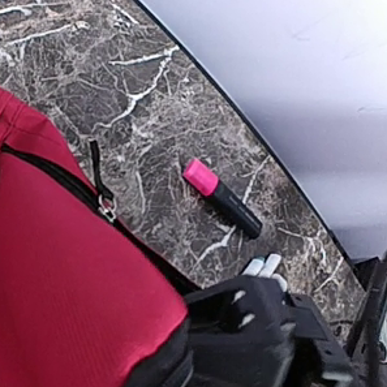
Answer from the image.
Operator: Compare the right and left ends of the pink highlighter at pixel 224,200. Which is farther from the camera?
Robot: The right end.
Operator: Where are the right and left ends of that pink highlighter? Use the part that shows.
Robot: 260,234 and 187,166
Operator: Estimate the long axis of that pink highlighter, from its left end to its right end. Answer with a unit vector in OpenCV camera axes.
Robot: (0.71, 0.62, 0.32)
